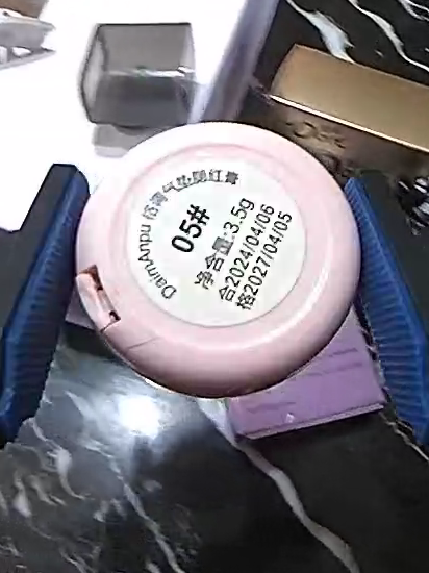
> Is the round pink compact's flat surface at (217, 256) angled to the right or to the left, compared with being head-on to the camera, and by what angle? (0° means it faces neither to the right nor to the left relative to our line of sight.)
right by 2 deg
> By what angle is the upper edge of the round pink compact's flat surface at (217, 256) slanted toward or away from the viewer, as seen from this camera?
away by 16 deg
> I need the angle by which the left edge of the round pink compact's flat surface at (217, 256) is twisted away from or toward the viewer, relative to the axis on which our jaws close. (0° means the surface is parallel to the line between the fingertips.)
toward by 1 deg
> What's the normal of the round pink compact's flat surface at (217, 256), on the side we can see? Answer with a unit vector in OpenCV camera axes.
x=0.04, y=-0.23, z=-0.97
